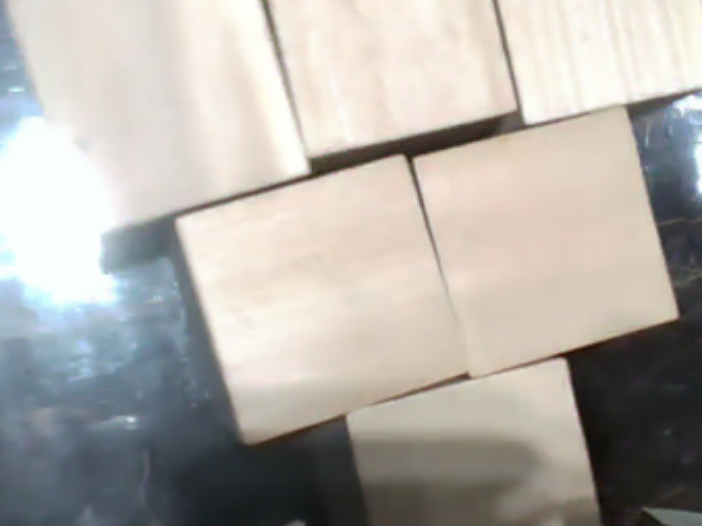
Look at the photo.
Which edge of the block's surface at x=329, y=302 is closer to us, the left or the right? The left edge
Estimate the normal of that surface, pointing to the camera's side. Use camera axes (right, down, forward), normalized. [0.24, -0.10, -0.96]
